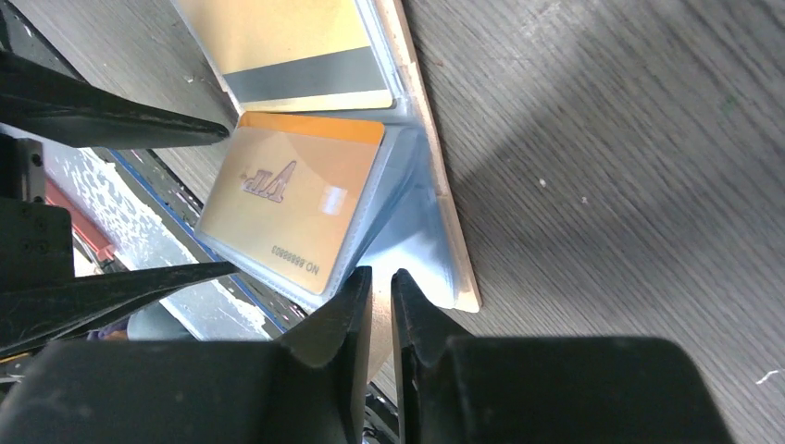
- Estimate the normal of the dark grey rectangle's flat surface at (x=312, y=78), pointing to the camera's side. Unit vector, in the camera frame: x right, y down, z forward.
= x=-0.55, y=0.65, z=-0.53
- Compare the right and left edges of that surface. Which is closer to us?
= Right.
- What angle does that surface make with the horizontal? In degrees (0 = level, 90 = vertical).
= 6°.
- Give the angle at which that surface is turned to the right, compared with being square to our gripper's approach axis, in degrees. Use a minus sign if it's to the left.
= -34
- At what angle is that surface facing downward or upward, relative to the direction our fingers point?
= Down by 2°.
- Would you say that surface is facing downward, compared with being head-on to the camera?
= Yes.
